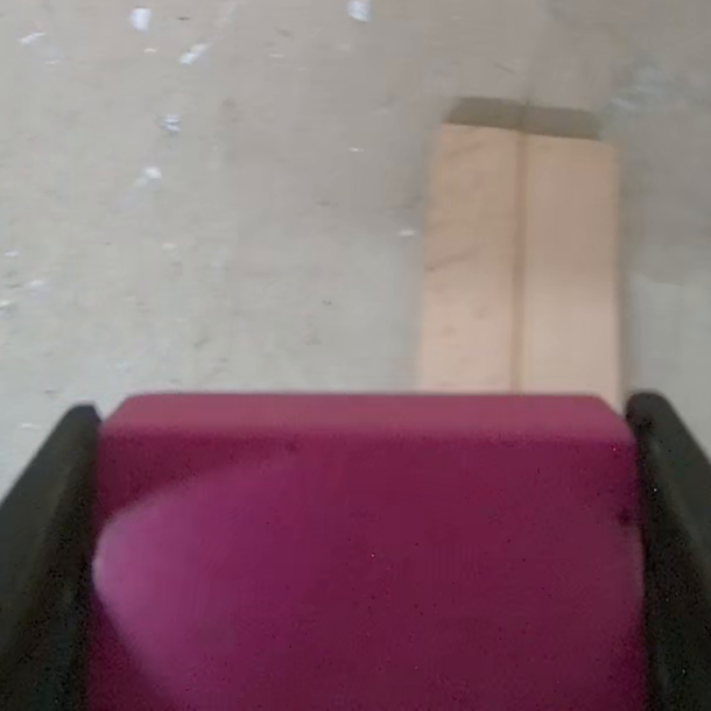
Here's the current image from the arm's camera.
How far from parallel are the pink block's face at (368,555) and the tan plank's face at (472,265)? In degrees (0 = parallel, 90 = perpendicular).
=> 6°.
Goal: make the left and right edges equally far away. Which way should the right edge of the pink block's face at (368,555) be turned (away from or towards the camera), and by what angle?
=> Turn it 1° away from the camera.
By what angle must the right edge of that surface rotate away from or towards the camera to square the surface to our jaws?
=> Turn it 3° away from the camera.
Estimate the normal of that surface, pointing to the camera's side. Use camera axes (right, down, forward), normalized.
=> (-0.03, 0.05, -1.00)
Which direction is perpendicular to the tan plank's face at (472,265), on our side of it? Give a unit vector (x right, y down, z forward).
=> (-0.12, -0.01, -0.99)
